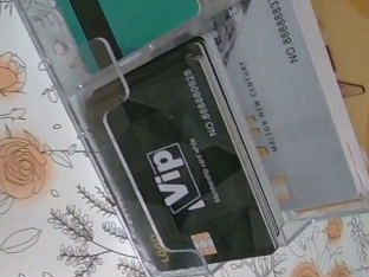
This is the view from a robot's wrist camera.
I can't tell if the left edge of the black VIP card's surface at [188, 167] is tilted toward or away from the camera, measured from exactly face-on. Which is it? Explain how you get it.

Normal (right, down, forward): x=-0.26, y=0.29, z=-0.92
Result: Away.

